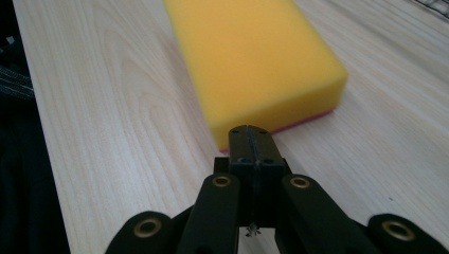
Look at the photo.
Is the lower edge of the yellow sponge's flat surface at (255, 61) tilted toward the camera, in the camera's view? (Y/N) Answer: Y
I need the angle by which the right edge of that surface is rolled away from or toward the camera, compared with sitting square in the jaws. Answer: toward the camera by 10°
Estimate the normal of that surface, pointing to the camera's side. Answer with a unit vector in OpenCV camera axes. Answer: [-0.16, -0.40, -0.90]
